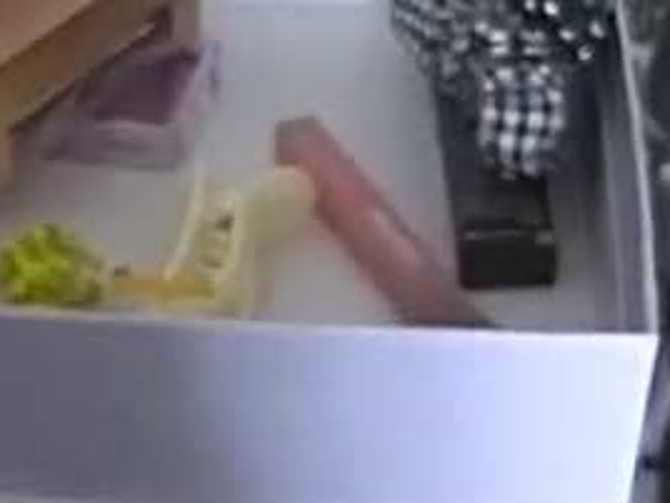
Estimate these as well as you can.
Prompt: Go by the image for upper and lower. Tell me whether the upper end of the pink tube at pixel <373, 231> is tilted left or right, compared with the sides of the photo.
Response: Left

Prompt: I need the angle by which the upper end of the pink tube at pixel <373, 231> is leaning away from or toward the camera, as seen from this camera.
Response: Away by 42°

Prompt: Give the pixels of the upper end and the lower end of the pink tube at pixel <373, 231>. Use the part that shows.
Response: <285, 119> and <461, 342>

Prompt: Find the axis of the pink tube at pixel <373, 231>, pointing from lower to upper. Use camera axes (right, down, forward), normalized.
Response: x=-0.45, y=-0.60, z=0.66

